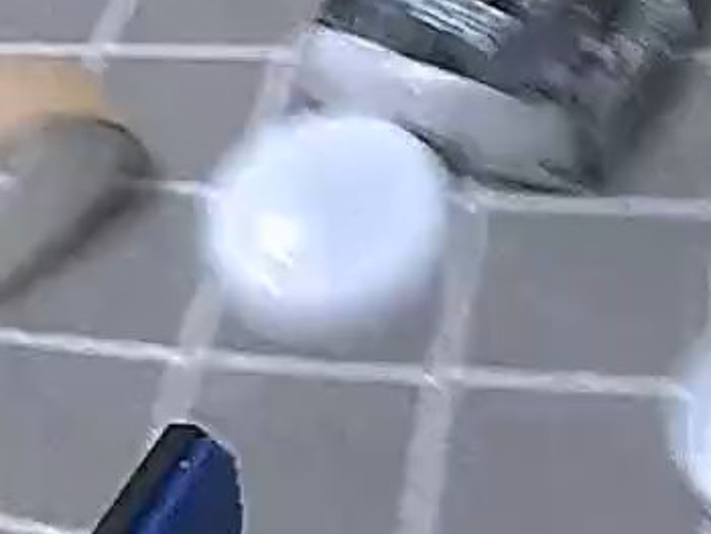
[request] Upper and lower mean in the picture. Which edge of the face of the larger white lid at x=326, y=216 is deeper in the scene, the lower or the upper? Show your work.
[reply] Normal (right, down, forward): [-0.27, -0.49, -0.83]
Result: The upper edge.
